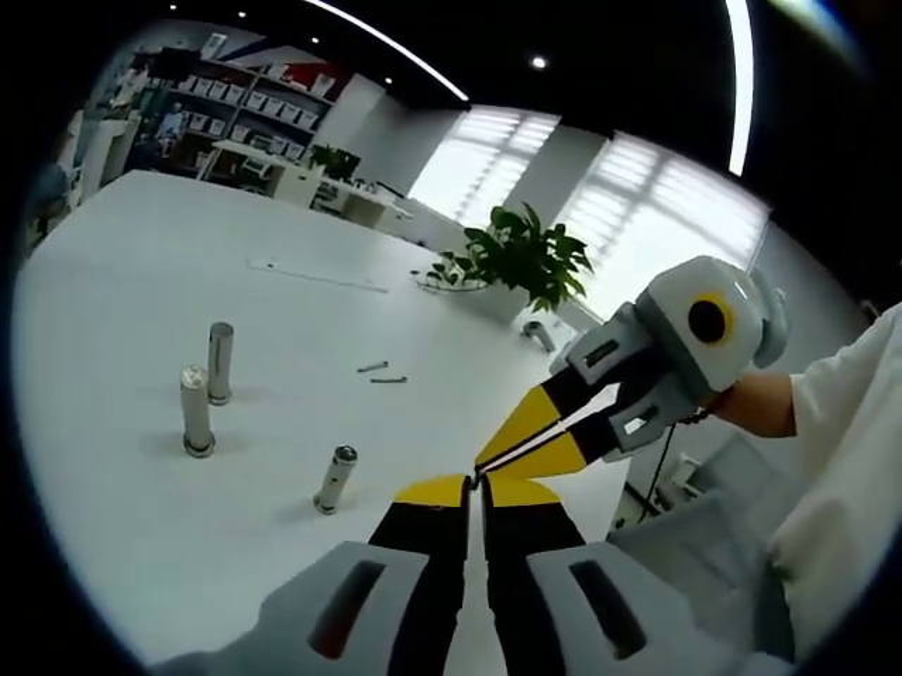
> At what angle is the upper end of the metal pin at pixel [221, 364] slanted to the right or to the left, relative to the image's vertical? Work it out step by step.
Ends: upper [223, 322]; lower [221, 405]
Result: 1 degree to the right.
